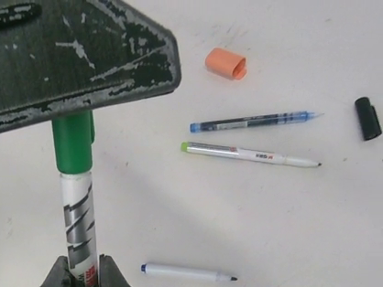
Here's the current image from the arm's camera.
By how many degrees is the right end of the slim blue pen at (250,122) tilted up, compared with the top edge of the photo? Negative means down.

6

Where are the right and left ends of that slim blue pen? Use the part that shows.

(318,114) and (190,128)

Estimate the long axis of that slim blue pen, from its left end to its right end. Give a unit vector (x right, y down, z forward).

x=0.98, y=-0.07, z=-0.16

